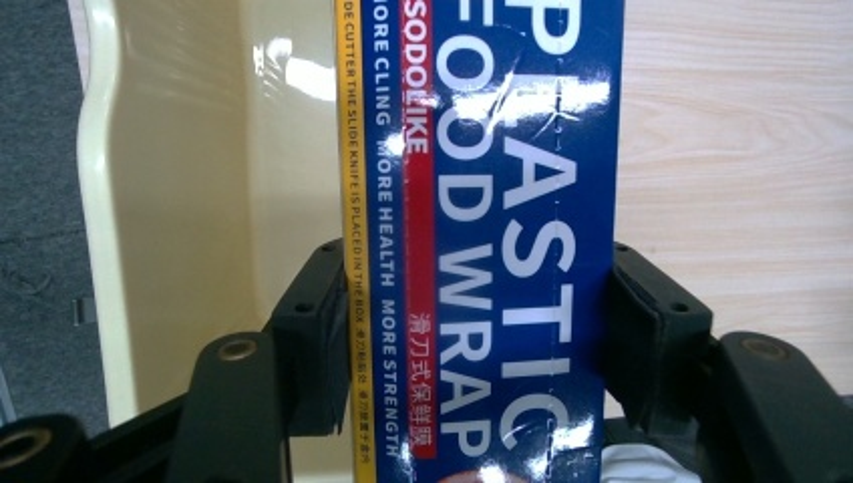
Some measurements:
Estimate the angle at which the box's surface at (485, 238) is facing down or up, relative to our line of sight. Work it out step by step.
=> Normal (right, down, forward): x=0.07, y=0.12, z=-0.99
Result: 7 degrees down
